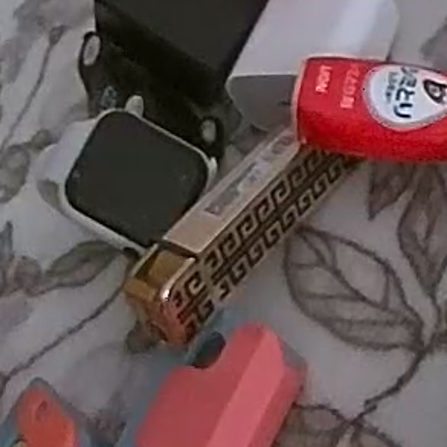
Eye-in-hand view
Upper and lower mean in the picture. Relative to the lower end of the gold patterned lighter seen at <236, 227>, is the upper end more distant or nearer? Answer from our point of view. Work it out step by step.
Ends: upper <334, 133>; lower <142, 325>
Axis, lower to upper (right, down, forward): [0.66, -0.61, 0.44]
Result: More distant
